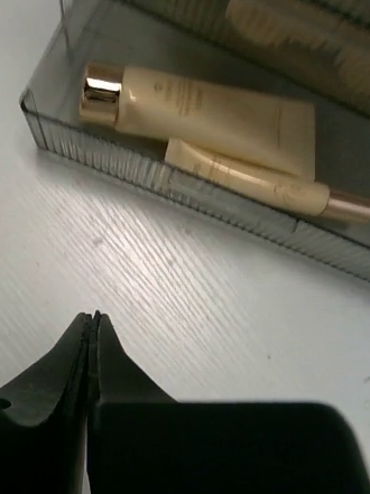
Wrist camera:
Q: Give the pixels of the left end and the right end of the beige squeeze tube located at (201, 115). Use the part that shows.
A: (81, 87) and (328, 145)
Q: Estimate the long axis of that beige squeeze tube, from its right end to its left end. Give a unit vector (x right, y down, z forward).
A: x=-0.95, y=-0.19, z=-0.25
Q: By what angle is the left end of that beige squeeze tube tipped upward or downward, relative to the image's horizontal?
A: 13 deg up.
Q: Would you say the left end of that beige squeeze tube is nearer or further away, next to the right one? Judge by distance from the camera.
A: Nearer.
